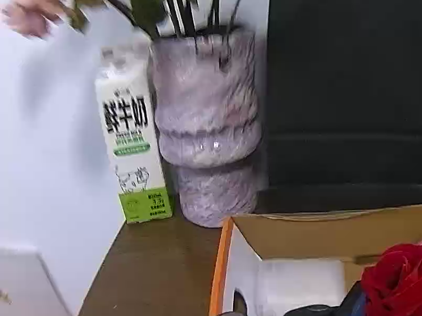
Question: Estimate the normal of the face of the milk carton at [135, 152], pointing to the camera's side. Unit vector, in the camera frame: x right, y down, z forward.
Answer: [0.00, 0.41, -0.91]

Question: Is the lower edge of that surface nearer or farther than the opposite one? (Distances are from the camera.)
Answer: Farther.

